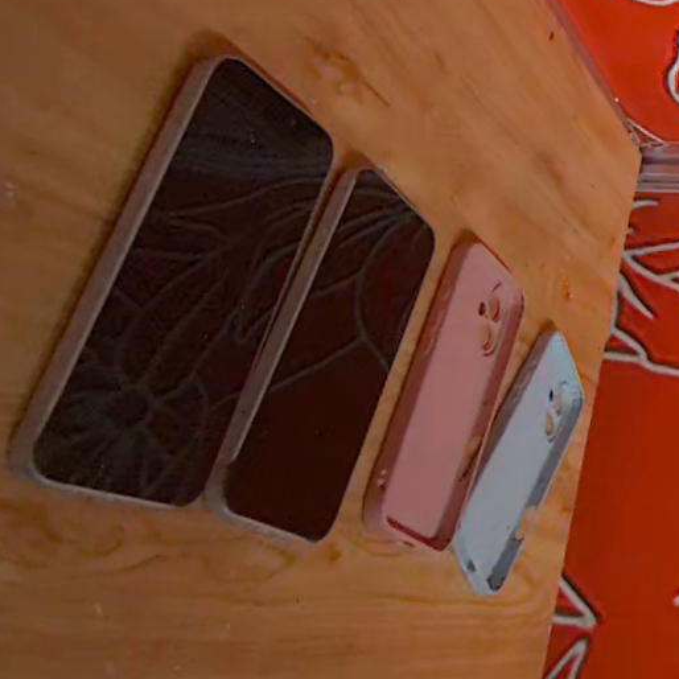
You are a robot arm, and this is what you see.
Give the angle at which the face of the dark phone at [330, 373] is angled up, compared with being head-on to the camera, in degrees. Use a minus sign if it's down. -7
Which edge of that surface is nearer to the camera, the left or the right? The left edge.
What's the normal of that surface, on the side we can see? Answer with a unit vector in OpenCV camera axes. [0.82, 0.06, -0.57]
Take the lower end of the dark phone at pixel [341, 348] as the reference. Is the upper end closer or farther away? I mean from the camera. Farther away.
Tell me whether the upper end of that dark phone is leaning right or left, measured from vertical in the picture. Right.
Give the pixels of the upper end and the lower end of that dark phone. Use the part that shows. [407, 180] and [265, 536]
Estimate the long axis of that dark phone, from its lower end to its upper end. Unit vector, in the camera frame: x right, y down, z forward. [0.28, -0.91, 0.30]
